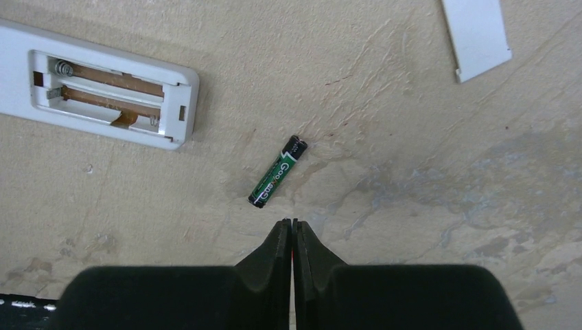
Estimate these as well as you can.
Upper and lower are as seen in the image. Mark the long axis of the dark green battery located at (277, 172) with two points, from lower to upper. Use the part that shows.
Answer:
(253, 205) and (301, 139)
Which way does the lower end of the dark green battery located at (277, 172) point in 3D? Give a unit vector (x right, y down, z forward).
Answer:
(-0.58, 0.78, 0.23)
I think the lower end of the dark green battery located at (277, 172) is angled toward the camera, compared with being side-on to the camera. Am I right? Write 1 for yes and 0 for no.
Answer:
0
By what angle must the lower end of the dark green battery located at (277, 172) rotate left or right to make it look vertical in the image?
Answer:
turn it right by 36 degrees
